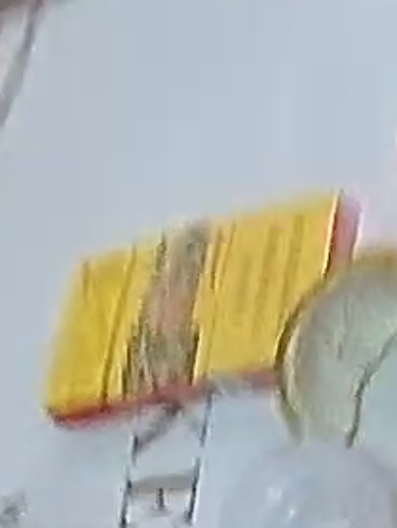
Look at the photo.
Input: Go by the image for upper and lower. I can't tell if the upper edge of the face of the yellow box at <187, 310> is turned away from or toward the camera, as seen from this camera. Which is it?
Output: away
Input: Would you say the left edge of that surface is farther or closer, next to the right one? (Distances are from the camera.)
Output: farther
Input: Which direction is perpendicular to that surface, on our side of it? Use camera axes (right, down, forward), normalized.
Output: [-0.57, -0.53, -0.63]
